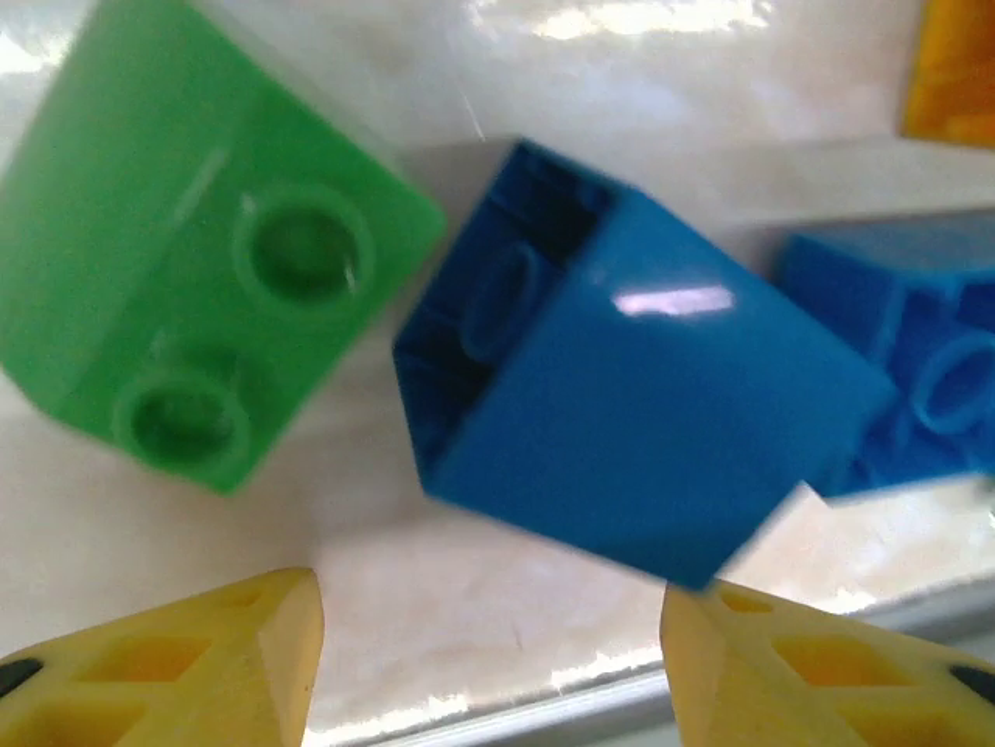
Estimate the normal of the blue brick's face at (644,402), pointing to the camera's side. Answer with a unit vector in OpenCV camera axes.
(0.22, 0.45, -0.86)
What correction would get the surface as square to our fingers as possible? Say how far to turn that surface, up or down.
turn it up by 2 degrees
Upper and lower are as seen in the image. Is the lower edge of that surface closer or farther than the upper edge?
farther
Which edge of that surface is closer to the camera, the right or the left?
left
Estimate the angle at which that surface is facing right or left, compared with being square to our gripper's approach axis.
right by 12 degrees
